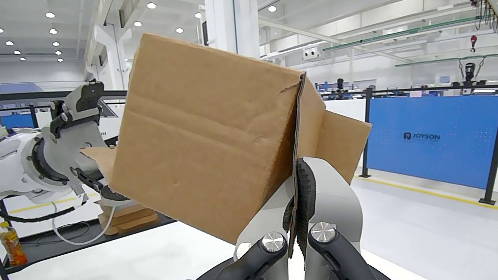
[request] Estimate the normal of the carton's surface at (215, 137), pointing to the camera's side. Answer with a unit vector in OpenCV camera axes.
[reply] x=-0.37, y=-0.03, z=-0.93
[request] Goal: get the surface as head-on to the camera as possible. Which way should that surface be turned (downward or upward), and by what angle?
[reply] turn it 2 degrees downward
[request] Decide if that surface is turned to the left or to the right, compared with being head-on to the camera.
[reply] to the left
